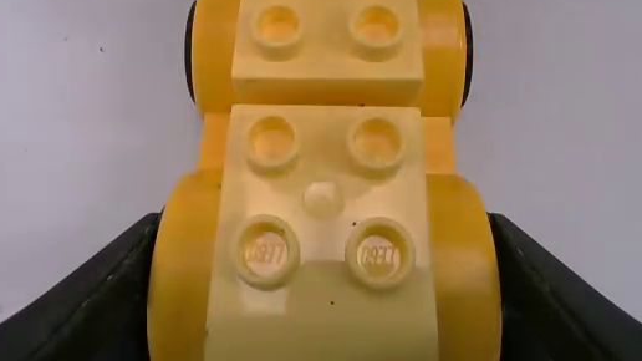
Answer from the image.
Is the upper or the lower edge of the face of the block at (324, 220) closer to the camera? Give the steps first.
Normal (right, down, forward): (-0.02, -0.22, -0.97)
Result: The lower edge
